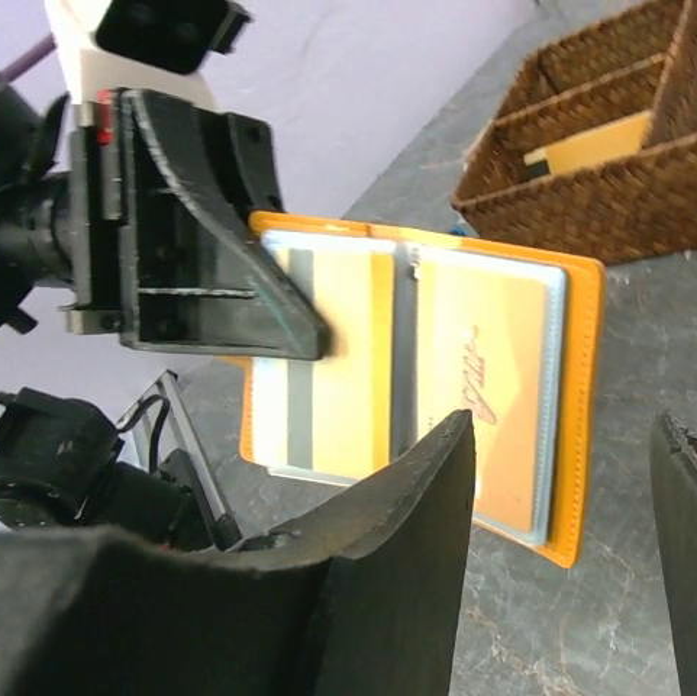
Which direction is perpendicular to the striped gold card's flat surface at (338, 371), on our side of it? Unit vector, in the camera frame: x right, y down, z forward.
x=-0.65, y=0.08, z=-0.75
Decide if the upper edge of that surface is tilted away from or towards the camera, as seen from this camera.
Towards
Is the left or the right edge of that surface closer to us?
Right
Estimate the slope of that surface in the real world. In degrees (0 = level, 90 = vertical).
42°
